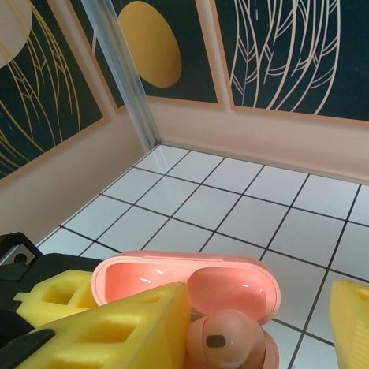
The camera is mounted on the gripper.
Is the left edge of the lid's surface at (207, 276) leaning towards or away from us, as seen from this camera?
away
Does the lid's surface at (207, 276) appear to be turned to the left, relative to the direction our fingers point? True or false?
true
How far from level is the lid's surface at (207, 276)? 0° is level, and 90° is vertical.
66°
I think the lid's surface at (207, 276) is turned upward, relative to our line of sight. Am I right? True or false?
false
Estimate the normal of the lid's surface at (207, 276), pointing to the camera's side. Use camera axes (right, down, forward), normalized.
(-0.35, 0.28, -0.89)
